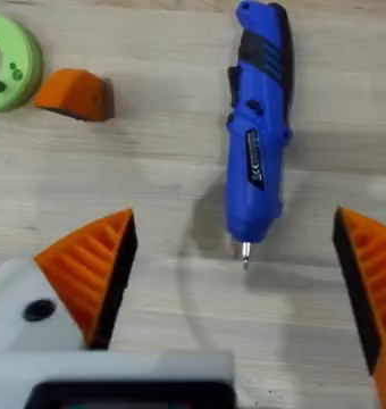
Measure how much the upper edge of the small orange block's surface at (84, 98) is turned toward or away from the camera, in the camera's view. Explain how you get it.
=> Normal (right, down, forward): x=0.99, y=0.06, z=-0.14
Result: 2 degrees toward
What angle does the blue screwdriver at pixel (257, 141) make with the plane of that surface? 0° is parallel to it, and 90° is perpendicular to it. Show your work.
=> Ends: upper (272, 2); lower (243, 268)
Axis, lower to upper (right, down, forward): x=0.10, y=-0.99, z=-0.04
Other normal: x=0.99, y=0.06, z=-0.14
Result: 3 degrees
